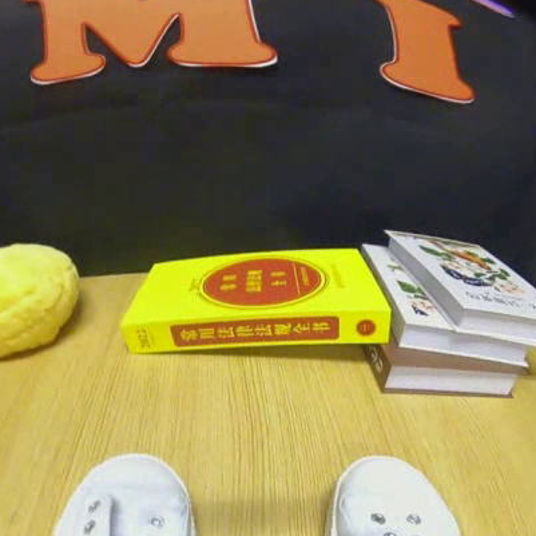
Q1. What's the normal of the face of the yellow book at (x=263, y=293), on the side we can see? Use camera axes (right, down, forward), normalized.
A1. [-0.10, -0.91, -0.41]

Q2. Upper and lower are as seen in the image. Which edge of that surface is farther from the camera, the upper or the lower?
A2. The upper edge

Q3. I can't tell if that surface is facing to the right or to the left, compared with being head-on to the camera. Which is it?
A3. To the left

